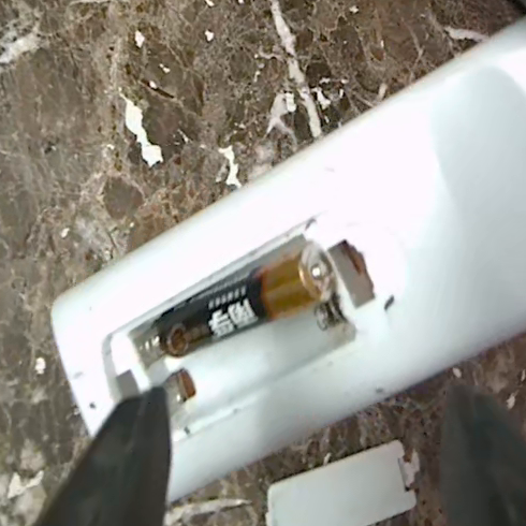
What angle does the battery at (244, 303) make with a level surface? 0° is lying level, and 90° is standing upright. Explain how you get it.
Ends: right (333, 270); left (152, 338)
Axis, left to right (right, down, forward): [0.77, -0.28, -0.57]
Up: [0.22, -0.06, -0.97]
Result: 48 degrees
